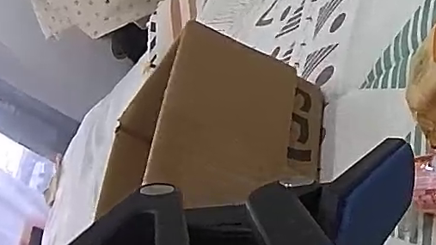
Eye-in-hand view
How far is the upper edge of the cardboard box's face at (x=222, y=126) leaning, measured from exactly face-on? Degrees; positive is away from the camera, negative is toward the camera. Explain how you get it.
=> Normal (right, down, forward): (0.32, -0.42, -0.85)
Result: 26
